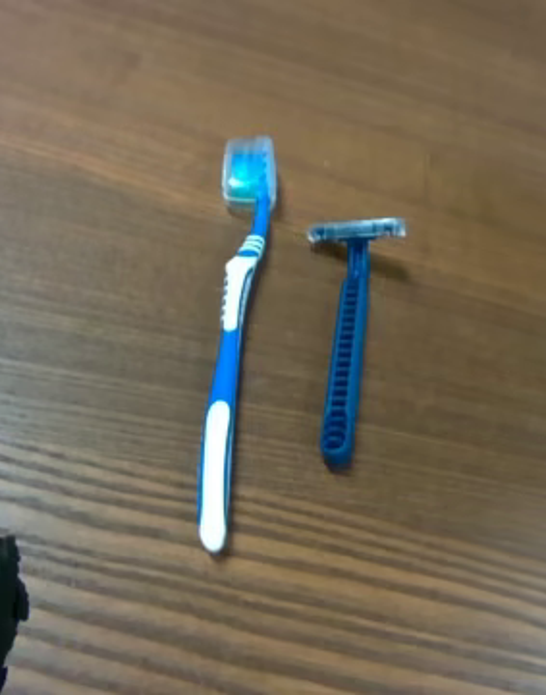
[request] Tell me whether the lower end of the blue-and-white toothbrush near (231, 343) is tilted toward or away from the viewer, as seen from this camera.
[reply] Toward the viewer
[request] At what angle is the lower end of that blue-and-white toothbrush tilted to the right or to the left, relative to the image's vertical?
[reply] To the left by 8 degrees
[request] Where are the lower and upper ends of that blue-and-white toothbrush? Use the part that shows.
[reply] (203, 552) and (260, 136)
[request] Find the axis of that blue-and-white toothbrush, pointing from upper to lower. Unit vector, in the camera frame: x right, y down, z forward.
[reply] (-0.08, 0.83, -0.55)
